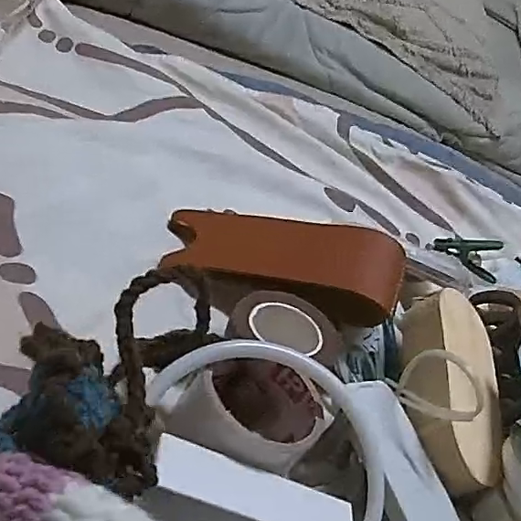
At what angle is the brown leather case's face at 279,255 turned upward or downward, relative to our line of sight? 53° up
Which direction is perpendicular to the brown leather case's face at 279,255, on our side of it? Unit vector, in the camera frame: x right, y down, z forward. (-0.01, -0.79, -0.61)
